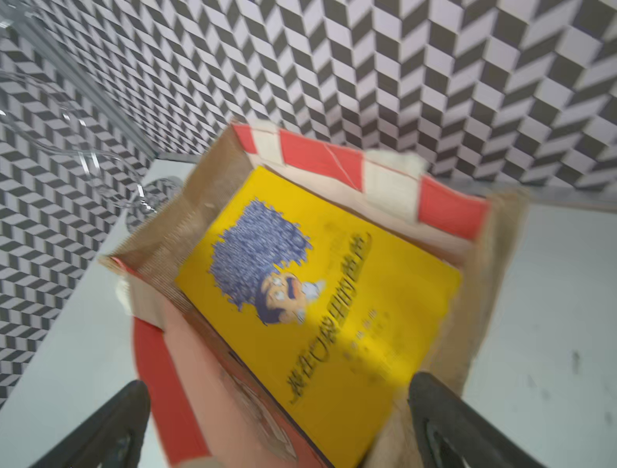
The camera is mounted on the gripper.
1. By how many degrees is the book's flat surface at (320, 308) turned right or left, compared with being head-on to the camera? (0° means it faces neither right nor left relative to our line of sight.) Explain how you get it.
Normal (right, down, forward): x=-0.21, y=-0.35, z=-0.91
Result: Left by 10°
